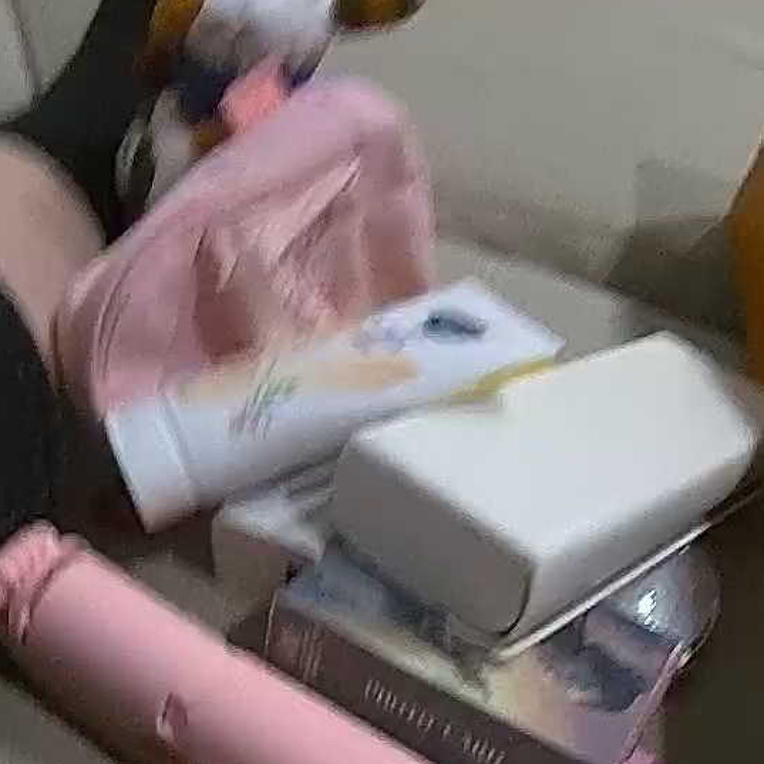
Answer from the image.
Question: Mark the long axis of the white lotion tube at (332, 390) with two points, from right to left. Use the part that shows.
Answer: (543, 303) and (124, 483)

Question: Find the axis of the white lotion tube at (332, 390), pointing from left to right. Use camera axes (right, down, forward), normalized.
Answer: x=0.83, y=-0.36, z=0.42

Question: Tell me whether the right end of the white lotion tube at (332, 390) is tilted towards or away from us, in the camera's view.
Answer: Away

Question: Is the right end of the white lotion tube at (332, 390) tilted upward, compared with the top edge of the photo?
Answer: Yes

